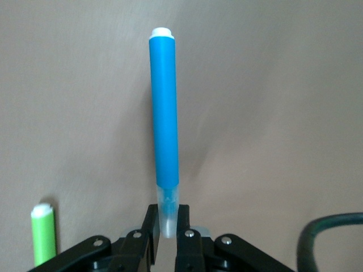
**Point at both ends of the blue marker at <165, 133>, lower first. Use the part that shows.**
<168, 237> and <162, 28>

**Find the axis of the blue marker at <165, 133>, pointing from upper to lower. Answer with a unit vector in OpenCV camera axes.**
(0.01, 0.97, 0.24)

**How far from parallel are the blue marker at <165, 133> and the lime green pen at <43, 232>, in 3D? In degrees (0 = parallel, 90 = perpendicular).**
7°

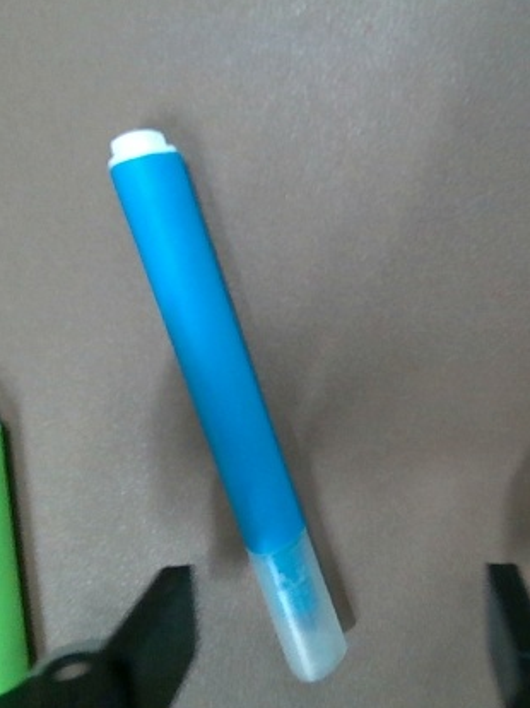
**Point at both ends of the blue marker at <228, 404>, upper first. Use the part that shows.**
<134, 131> and <324, 677>

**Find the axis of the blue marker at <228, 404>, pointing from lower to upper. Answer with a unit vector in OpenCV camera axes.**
(-0.31, -0.94, -0.14)

